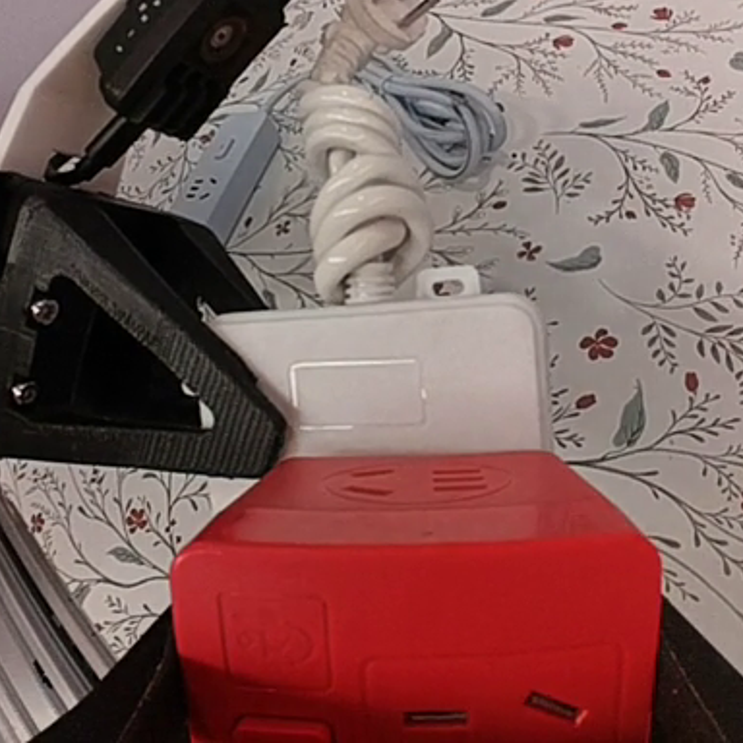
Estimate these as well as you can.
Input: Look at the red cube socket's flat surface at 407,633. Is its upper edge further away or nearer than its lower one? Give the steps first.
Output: Normal (right, down, forward): (-0.07, 0.08, -0.99)
Result: nearer
